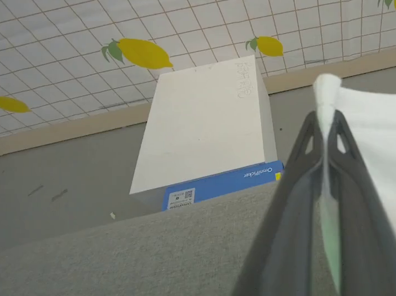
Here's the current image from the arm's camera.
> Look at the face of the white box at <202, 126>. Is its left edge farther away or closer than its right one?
farther away
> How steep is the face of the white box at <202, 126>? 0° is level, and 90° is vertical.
1°
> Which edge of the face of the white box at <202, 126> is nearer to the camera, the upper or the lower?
lower
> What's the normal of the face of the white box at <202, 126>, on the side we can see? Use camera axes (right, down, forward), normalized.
(-0.42, -0.51, -0.75)
